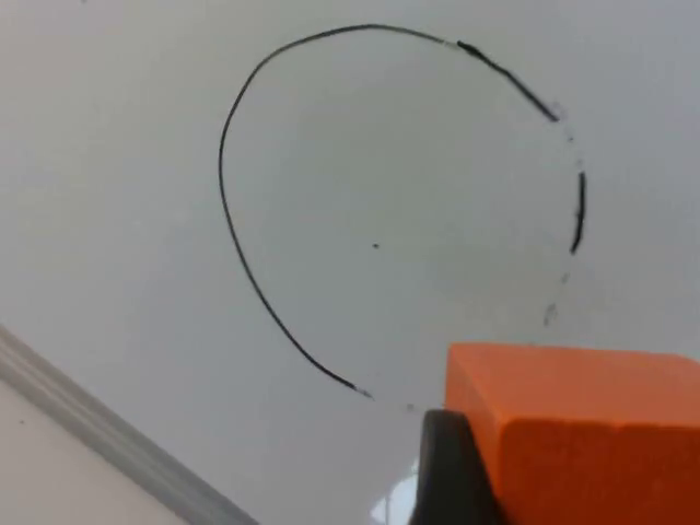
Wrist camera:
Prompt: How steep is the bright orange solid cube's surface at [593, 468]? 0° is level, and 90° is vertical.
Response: 5°

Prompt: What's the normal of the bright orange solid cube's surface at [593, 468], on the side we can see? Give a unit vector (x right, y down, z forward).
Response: (-0.01, 0.03, -1.00)

